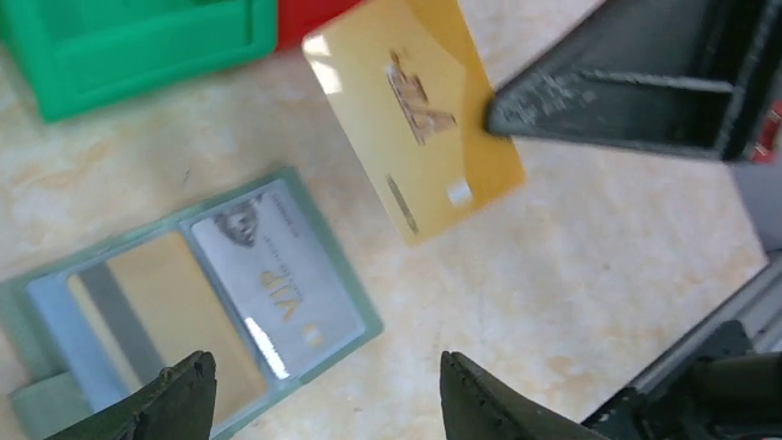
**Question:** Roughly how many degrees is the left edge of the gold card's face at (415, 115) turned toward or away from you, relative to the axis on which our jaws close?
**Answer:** 6° toward me

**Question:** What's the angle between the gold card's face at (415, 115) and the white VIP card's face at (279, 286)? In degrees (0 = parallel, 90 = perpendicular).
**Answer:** 35°

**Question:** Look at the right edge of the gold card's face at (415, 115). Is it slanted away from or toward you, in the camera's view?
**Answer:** Away from me

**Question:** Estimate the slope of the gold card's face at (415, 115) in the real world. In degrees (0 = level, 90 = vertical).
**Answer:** 33°

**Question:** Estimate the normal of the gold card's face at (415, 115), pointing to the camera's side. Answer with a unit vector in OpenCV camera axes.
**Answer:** [0.23, 0.06, -0.97]

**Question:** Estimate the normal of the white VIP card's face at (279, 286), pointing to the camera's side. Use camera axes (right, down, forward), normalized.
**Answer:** [0.59, -0.36, -0.72]

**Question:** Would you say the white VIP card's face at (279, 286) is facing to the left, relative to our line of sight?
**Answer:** No

